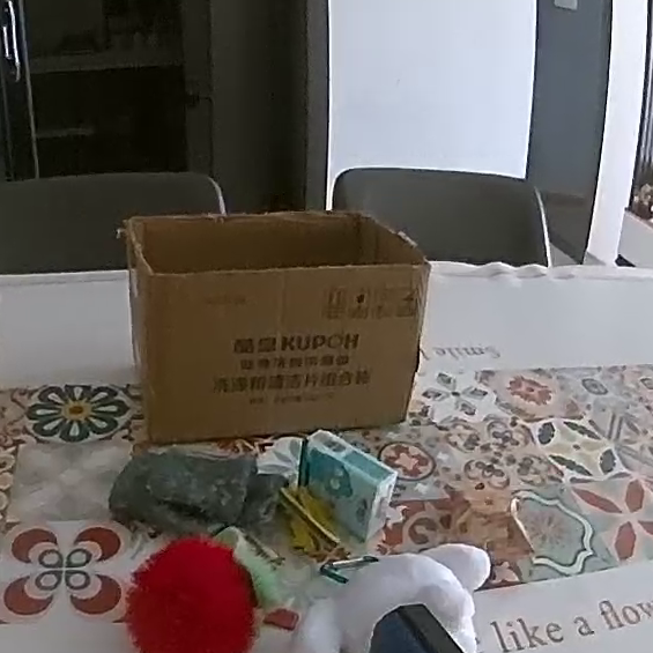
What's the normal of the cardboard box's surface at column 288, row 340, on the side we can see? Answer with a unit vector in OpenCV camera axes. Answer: (0.31, 0.44, -0.84)
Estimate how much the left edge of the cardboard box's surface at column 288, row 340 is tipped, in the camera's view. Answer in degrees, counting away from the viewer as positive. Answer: -17
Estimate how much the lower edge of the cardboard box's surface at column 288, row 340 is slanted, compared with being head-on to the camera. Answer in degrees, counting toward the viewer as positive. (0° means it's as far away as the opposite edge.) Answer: -28
